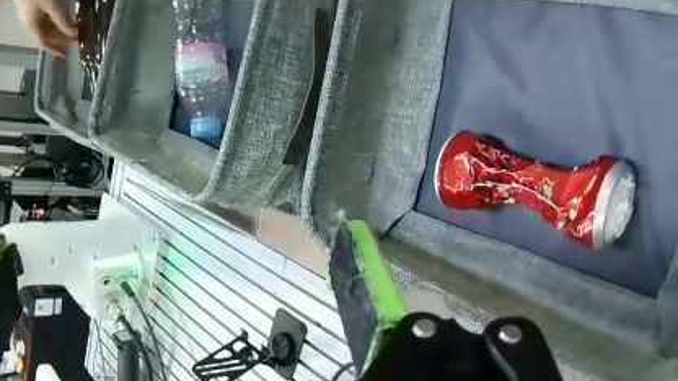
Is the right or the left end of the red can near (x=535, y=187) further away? Left
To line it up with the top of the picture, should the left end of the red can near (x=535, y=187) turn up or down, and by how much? Turn it 14° down
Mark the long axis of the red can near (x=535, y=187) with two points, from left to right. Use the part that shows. (x=436, y=163) and (x=632, y=211)
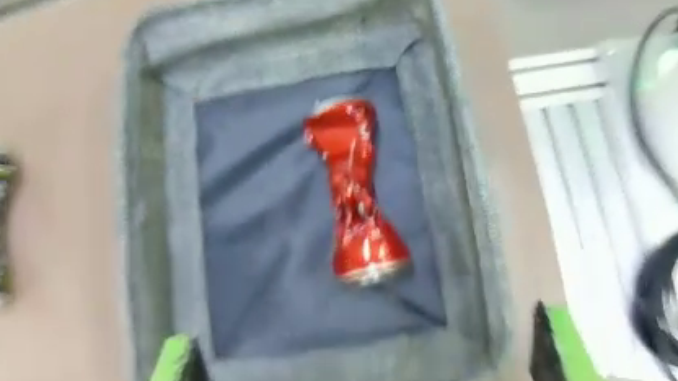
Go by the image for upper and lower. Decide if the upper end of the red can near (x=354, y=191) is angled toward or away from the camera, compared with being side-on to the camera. Away
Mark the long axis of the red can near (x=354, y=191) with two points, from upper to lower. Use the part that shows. (x=335, y=100) and (x=372, y=282)
